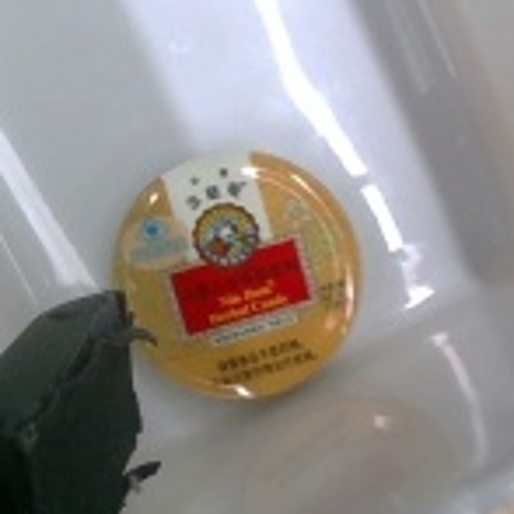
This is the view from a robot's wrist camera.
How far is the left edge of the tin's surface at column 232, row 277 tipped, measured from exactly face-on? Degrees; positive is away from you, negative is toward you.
2
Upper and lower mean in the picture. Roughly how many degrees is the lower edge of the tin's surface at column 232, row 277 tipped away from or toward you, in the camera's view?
2 degrees away from me
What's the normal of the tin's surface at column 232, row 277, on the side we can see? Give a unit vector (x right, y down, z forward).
x=0.00, y=0.00, z=-1.00
